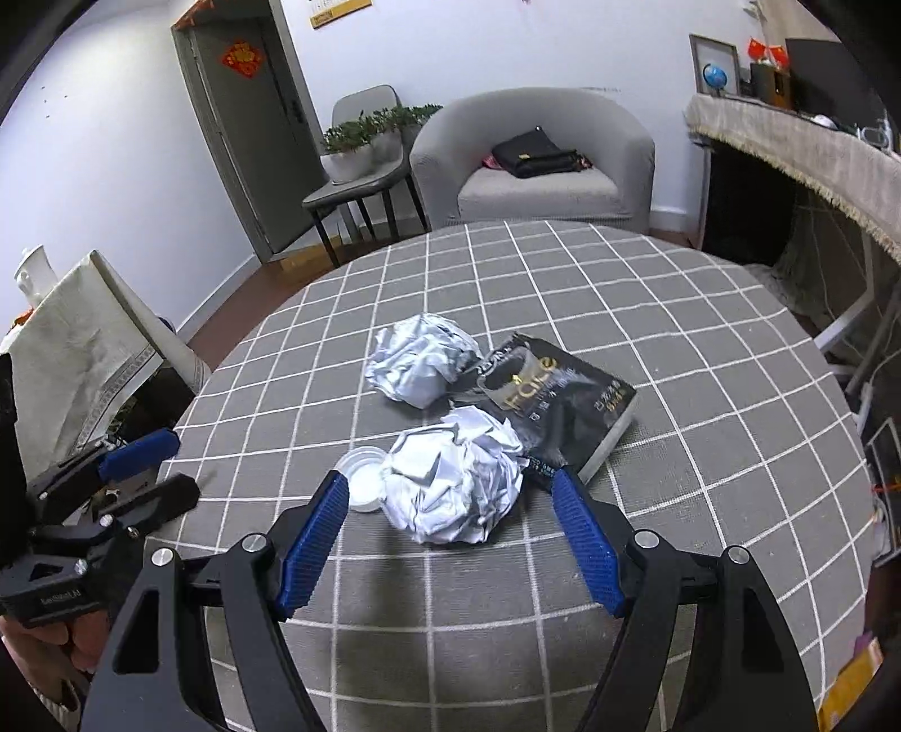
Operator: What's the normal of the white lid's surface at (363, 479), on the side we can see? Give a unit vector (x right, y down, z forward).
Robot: x=-0.24, y=-0.70, z=-0.68
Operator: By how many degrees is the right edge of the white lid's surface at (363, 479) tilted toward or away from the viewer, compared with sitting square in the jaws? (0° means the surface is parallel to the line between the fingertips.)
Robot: Toward by 14 degrees.
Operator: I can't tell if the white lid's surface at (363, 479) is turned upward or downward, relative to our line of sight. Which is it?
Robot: Up.
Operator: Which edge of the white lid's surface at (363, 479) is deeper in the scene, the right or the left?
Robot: Left.
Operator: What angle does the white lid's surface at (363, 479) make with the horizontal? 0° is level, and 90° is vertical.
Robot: 2 degrees.
